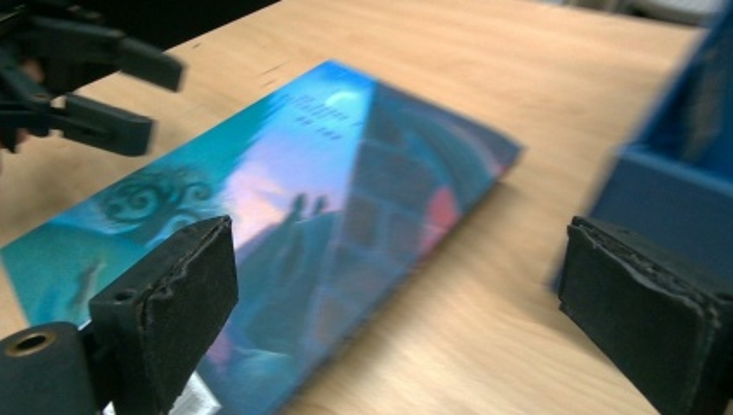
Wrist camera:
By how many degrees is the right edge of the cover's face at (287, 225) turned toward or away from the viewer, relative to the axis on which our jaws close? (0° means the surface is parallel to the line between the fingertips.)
toward by 4 degrees
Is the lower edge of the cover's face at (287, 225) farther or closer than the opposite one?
closer
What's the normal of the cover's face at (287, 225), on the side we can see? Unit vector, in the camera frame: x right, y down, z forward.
x=-0.06, y=-0.65, z=-0.76
